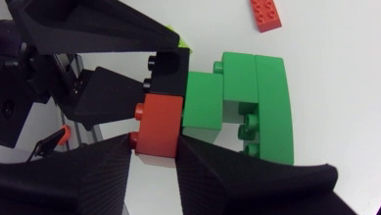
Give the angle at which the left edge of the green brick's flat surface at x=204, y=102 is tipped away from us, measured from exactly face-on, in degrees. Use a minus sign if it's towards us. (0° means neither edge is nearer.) -3
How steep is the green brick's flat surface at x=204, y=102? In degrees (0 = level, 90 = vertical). 30°.
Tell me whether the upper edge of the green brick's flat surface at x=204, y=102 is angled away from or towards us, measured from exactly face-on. Away.
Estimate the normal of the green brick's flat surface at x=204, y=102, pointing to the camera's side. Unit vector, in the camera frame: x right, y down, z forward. x=-0.01, y=-0.40, z=-0.91
